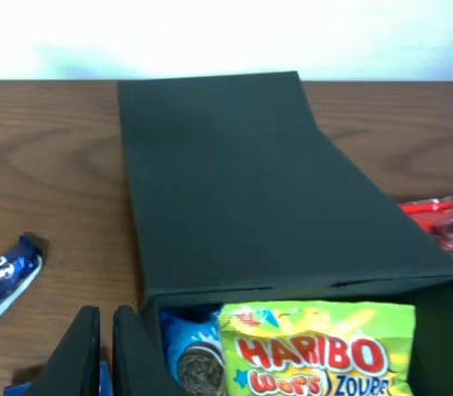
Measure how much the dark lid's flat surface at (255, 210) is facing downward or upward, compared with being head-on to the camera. 50 degrees up
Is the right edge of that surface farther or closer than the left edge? farther
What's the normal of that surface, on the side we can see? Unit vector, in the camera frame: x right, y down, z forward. x=0.17, y=-0.77, z=-0.61
